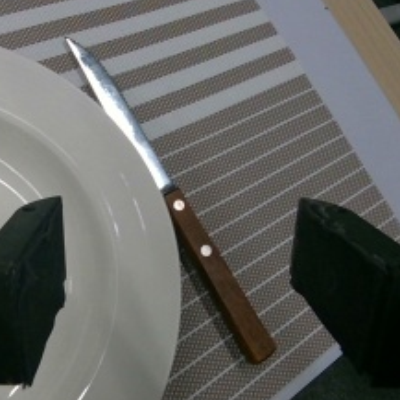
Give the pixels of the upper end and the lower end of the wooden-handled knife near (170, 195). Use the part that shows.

(75, 34) and (267, 358)

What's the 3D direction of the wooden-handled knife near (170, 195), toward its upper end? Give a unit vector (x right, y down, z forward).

[-0.51, -0.85, 0.10]

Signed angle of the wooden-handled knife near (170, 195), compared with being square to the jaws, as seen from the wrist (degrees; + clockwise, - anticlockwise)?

-33

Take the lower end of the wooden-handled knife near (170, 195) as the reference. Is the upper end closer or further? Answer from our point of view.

Further

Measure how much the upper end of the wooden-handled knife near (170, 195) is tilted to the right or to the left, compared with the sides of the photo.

31 deg to the left

